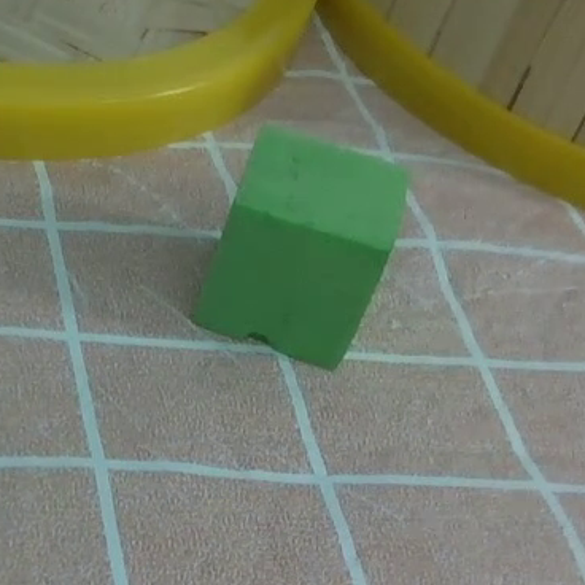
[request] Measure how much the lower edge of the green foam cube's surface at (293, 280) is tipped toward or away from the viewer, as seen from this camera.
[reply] Away by 33 deg
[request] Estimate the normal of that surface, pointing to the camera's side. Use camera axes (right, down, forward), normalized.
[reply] (-0.13, 0.55, -0.82)
